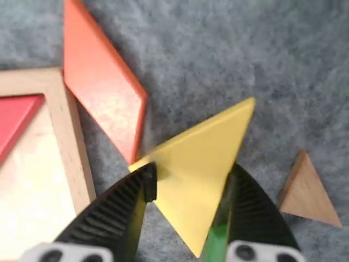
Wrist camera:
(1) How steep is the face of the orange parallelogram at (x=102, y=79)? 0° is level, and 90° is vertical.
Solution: 5 degrees
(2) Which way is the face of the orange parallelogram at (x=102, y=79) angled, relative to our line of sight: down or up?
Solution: down
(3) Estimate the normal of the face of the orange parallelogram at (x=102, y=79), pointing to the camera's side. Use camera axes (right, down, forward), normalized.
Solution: x=-0.07, y=0.40, z=-0.91
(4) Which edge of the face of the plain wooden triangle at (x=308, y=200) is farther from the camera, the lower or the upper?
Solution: the lower edge
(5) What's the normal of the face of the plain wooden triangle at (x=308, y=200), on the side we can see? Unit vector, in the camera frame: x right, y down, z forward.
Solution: x=0.04, y=0.39, z=-0.92
